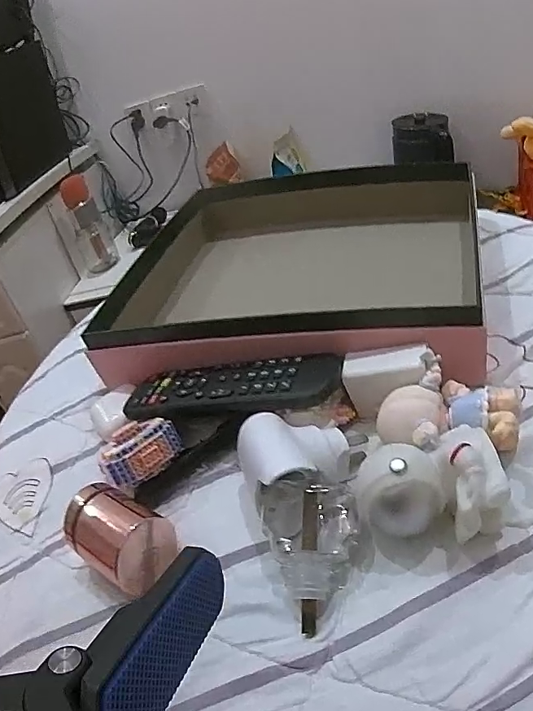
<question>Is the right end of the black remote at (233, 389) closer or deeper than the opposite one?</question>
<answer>Closer.</answer>
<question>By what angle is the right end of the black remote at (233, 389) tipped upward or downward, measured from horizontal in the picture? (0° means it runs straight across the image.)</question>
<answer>7 deg upward.</answer>
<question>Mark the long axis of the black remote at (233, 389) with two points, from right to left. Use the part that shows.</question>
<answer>(344, 376) and (123, 403)</answer>
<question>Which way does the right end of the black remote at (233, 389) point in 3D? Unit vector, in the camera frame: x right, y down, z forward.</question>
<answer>x=0.91, y=-0.11, z=-0.41</answer>
